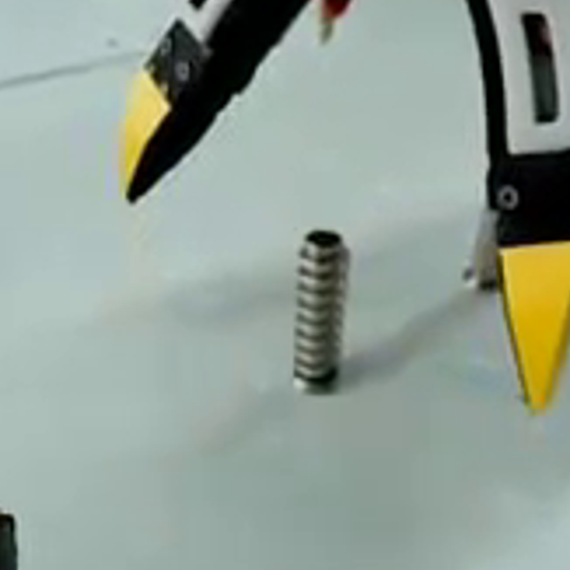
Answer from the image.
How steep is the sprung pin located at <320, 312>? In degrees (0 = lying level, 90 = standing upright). 89 degrees
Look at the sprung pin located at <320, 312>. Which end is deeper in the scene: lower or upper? Lower
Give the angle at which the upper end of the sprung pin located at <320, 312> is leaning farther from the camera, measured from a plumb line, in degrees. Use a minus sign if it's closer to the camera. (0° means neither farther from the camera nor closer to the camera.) 1
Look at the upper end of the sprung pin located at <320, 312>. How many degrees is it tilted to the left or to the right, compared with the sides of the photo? 4 degrees right
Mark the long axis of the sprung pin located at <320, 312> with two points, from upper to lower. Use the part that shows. <326, 233> and <315, 390>
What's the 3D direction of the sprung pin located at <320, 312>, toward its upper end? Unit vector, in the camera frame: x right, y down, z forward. x=0.03, y=-0.81, z=-0.58
